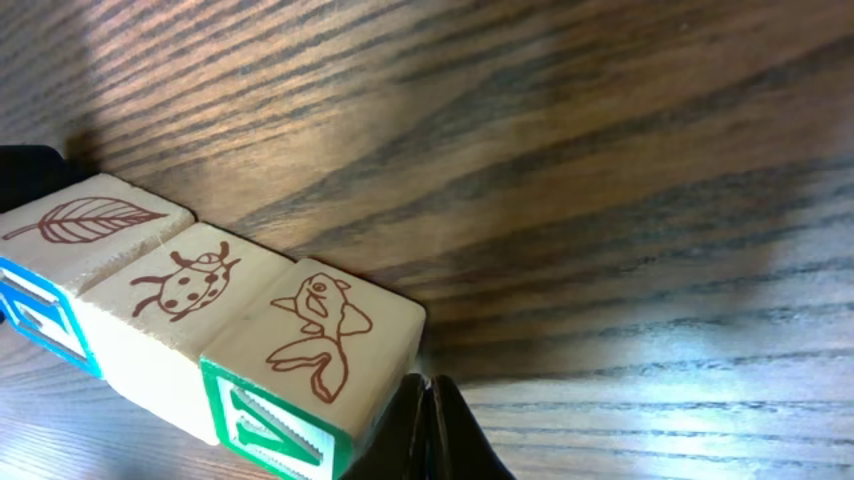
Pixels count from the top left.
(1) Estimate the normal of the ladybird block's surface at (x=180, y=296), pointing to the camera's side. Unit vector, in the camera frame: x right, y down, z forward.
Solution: x=0.18, y=-0.78, z=-0.60
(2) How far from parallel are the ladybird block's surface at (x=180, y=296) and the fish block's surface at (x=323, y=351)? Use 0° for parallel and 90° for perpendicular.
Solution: 1°.
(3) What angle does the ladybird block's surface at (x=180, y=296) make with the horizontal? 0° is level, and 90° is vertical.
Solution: 89°.
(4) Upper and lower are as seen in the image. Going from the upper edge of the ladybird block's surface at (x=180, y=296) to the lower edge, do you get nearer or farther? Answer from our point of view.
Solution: Nearer.
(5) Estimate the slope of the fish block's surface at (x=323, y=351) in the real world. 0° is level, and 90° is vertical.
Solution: 89°.
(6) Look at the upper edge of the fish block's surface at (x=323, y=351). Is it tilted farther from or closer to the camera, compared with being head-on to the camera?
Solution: Farther.
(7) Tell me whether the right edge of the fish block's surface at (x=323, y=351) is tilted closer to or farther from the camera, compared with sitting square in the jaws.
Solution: Farther.
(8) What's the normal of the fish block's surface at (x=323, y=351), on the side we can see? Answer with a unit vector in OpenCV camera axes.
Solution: x=0.17, y=-0.78, z=-0.60
